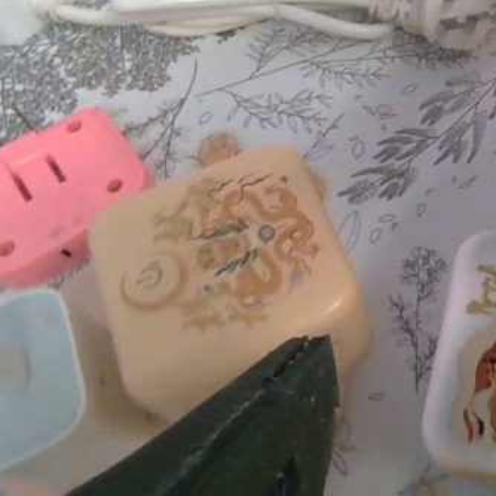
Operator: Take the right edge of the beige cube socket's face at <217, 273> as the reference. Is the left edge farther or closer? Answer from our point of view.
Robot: Farther.
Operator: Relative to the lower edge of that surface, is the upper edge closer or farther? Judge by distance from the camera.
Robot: Farther.
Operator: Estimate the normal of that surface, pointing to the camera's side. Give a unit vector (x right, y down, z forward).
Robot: (-0.24, -0.39, -0.89)
